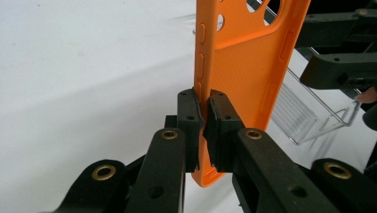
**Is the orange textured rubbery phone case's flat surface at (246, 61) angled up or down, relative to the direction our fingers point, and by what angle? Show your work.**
Normal (right, down, forward): x=0.47, y=0.55, z=-0.69
Fingers: x=0.00, y=-0.32, z=0.95
Result: Down by 20°.

